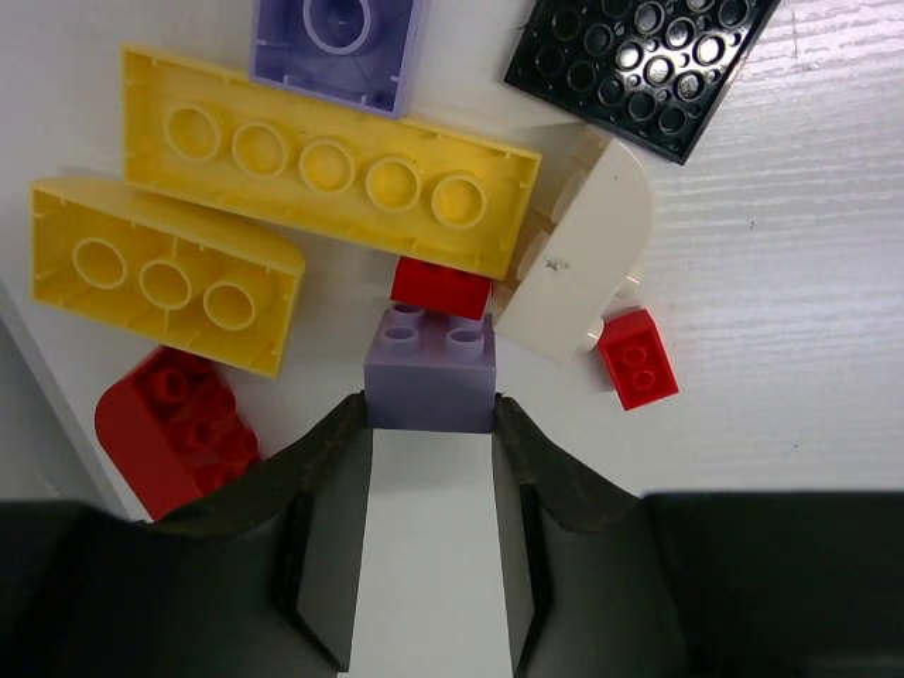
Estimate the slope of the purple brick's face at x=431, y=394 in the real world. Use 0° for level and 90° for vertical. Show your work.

Normal (right, down, forward): [-0.03, 0.45, -0.89]
Up: [-0.06, 0.45, -0.89]
Result: 2 deg

